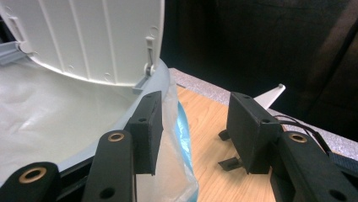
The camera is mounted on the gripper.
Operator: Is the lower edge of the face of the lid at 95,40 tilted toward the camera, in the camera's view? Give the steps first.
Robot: Normal (right, down, forward): x=-0.30, y=0.56, z=-0.77
Result: Nope.
